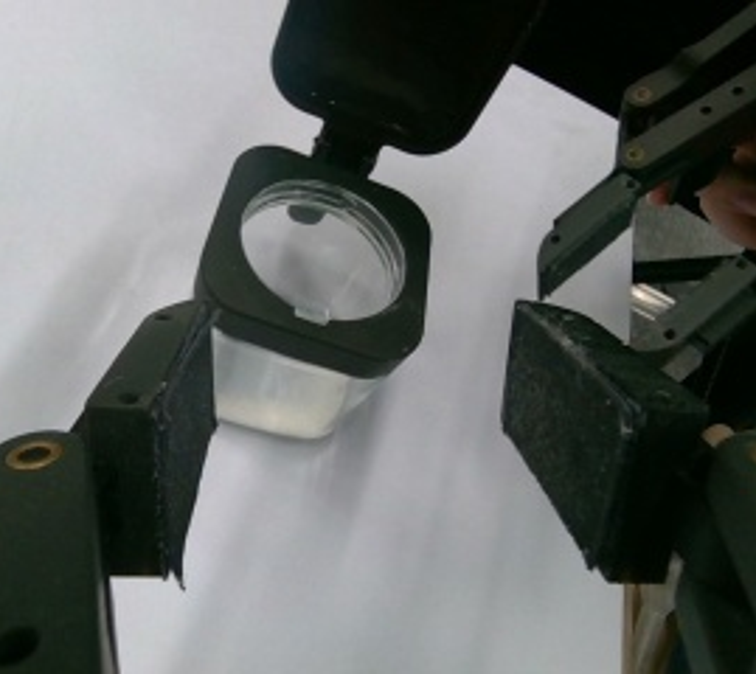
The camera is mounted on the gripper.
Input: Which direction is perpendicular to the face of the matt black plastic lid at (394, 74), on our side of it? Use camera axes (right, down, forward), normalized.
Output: [-0.01, 0.74, -0.68]
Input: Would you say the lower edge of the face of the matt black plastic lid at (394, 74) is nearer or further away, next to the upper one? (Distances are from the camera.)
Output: Further away.
